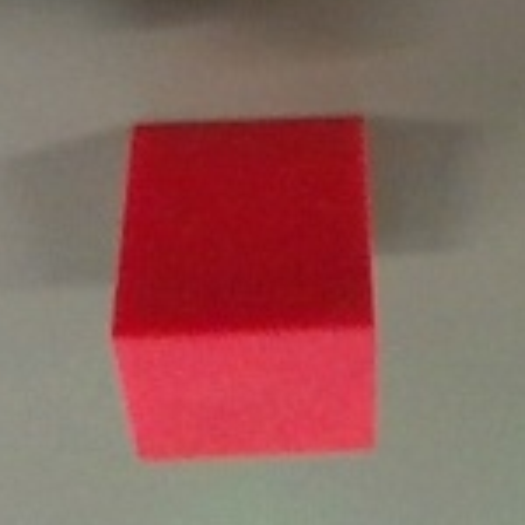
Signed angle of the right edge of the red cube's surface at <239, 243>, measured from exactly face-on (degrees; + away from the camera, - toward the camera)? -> -6
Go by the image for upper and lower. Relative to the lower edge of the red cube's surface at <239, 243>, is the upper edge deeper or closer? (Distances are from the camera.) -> Deeper.
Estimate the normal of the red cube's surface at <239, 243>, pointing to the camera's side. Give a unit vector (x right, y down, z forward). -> x=-0.08, y=-0.43, z=-0.90
